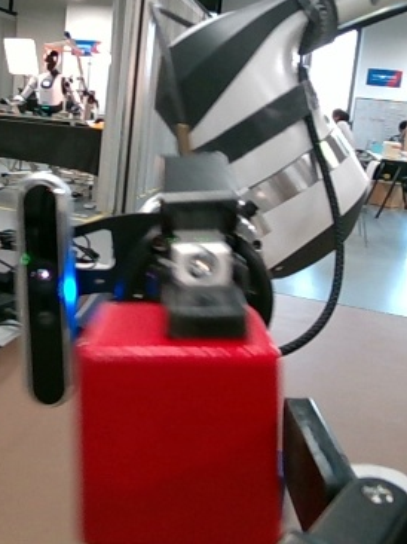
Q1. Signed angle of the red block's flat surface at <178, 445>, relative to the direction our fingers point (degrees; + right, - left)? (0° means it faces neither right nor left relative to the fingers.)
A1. 2

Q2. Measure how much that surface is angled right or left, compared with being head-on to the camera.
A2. 4 degrees right.

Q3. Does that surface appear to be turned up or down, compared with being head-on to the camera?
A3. Down.

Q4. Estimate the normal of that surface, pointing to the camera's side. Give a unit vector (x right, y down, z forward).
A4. [0.11, 0.15, -0.98]

